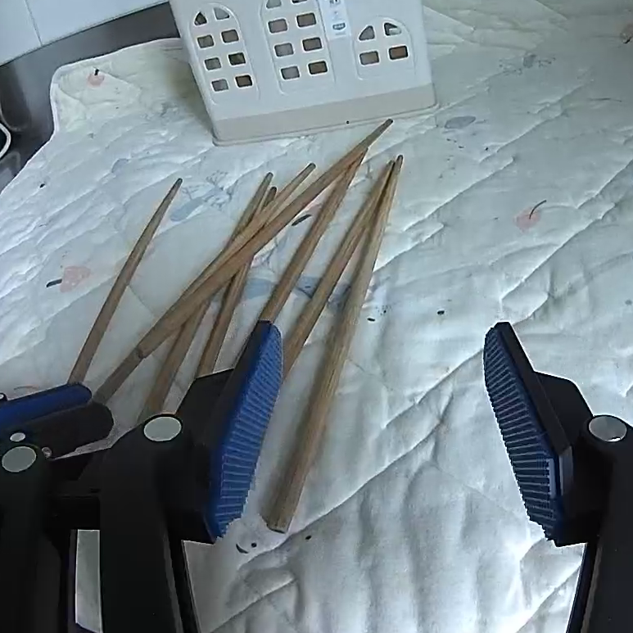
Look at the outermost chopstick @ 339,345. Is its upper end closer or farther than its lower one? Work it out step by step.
Ends: upper 401,157; lower 278,531
Axis, lower to upper (right, down, forward): x=0.29, y=-0.75, z=0.59
Result: farther
